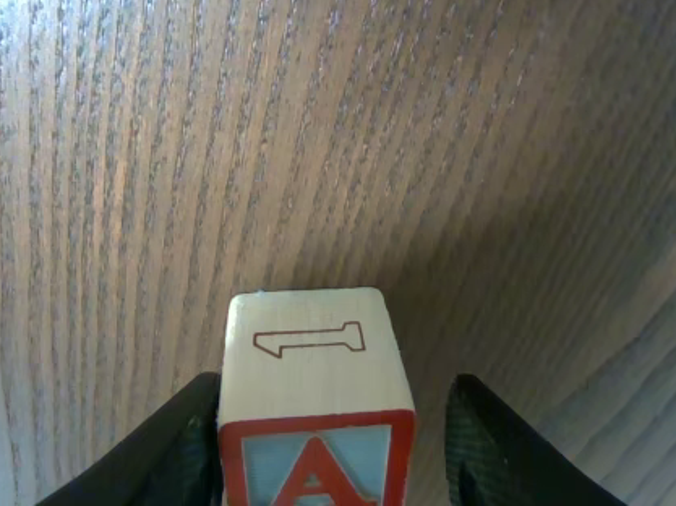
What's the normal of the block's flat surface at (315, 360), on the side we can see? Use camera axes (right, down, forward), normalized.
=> [-0.02, -0.80, -0.59]
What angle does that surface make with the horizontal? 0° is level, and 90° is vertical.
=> 87 degrees.
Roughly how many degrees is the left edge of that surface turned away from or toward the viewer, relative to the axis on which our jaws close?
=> Away by 2 degrees.
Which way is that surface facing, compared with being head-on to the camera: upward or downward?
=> Up.
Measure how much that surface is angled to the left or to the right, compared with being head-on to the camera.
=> Left by 4 degrees.
